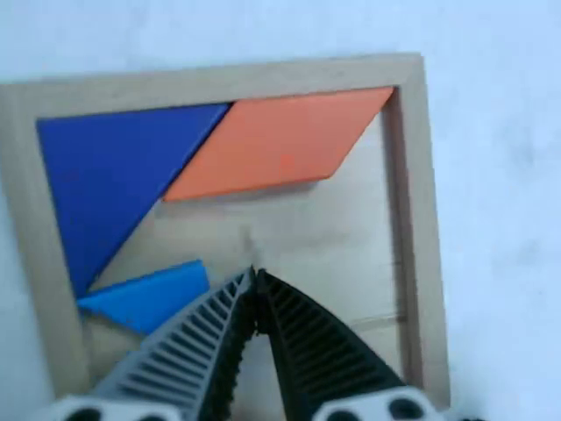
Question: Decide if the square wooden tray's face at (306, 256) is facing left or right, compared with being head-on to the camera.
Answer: right

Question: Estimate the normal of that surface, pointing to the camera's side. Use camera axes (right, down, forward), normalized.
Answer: (0.21, 0.05, -0.98)

